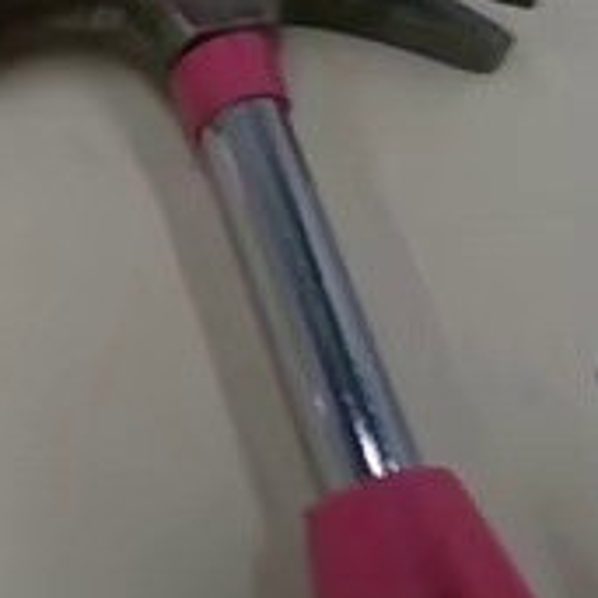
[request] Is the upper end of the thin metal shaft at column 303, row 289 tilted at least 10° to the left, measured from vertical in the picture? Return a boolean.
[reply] true
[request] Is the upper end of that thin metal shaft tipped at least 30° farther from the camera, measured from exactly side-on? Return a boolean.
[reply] false
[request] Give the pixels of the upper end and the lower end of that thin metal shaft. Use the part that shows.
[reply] column 237, row 105 and column 369, row 479
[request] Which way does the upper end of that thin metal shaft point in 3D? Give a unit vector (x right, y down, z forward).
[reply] [-0.30, -0.88, 0.36]
